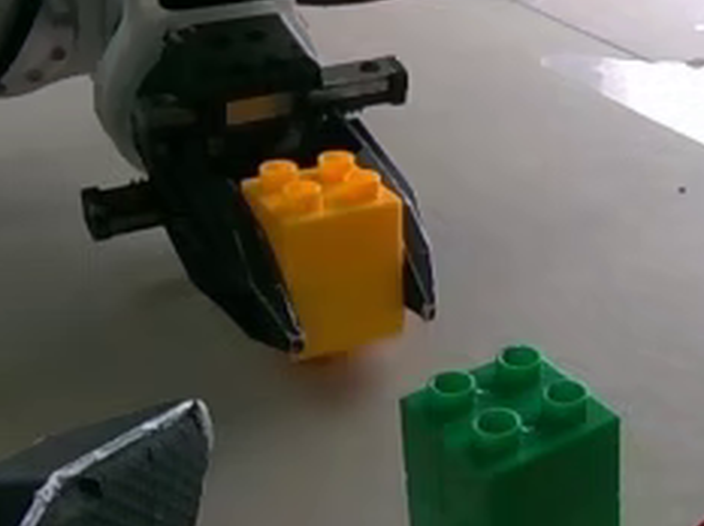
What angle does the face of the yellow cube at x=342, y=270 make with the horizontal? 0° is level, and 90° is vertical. 85°
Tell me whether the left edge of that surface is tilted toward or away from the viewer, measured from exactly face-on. toward the viewer
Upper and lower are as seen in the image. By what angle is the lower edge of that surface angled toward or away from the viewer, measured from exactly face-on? away from the viewer by 32°
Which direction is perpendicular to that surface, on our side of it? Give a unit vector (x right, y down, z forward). (0.28, 0.51, -0.82)
